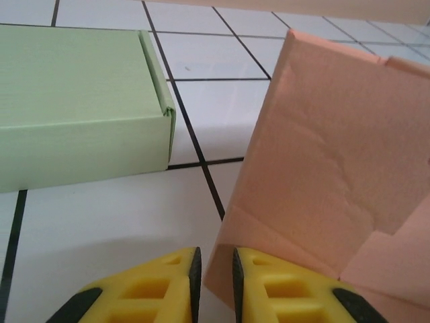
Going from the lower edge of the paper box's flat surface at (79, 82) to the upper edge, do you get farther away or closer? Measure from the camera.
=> Farther away.
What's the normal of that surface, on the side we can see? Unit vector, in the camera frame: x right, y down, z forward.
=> (0.17, -0.67, -0.72)
